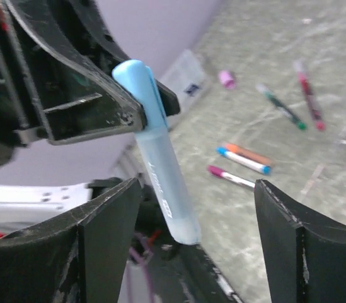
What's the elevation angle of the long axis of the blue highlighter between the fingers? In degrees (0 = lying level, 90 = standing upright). 41°
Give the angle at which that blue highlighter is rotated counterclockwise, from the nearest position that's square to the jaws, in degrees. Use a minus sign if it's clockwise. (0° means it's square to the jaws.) 16
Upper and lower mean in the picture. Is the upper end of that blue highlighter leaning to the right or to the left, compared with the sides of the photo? left
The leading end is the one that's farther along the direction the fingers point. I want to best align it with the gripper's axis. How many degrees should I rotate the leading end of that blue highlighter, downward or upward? turn it down by 53°
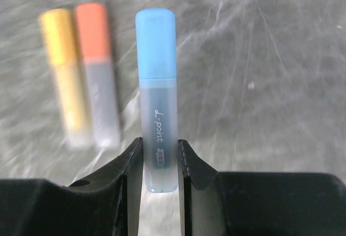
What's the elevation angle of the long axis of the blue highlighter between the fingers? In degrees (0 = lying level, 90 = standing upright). 7°
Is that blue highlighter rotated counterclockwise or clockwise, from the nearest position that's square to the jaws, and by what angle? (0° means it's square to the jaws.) CCW by 1°
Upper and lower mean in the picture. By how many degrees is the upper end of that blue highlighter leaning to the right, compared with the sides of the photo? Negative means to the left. -2
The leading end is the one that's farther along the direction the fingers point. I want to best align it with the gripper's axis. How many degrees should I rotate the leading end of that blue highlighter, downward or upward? turn it down by 56°
